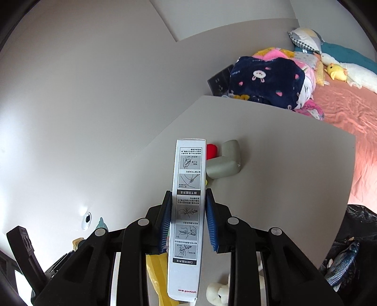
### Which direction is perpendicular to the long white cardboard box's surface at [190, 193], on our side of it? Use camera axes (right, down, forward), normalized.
(-0.16, -0.40, -0.90)

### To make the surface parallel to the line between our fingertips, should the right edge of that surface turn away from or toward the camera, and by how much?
turn it 9 degrees away from the camera

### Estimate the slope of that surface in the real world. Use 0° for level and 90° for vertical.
24 degrees

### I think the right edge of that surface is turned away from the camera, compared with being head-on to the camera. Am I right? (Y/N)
N

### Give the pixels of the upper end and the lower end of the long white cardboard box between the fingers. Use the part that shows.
[192, 138] and [181, 301]

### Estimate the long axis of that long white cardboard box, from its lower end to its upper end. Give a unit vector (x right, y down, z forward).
(0.06, -0.93, 0.37)

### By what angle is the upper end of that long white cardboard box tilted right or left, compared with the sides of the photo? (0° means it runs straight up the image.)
4 degrees right

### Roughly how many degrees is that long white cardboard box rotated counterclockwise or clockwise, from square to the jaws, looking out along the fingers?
4 degrees clockwise

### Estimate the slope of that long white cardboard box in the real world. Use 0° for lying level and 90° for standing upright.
18 degrees

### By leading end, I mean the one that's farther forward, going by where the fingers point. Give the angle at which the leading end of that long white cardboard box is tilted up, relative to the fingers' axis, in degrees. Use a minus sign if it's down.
56

